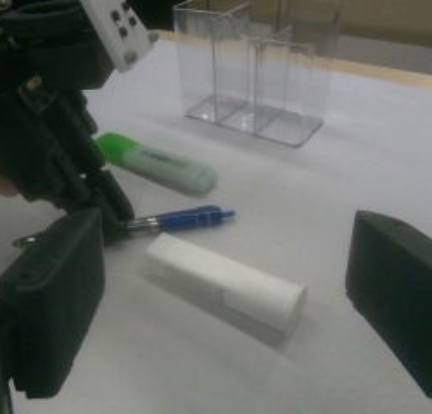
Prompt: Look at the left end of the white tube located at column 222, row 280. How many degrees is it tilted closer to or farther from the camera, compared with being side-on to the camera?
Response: farther by 23°

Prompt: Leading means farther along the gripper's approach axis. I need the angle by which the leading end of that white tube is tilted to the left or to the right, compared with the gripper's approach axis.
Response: left by 55°

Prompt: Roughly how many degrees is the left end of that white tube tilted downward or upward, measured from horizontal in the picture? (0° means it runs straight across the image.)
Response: up by 24°

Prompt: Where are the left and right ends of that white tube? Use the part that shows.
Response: column 148, row 247 and column 301, row 314

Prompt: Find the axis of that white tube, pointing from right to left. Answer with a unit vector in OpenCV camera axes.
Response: [-0.85, -0.28, 0.45]

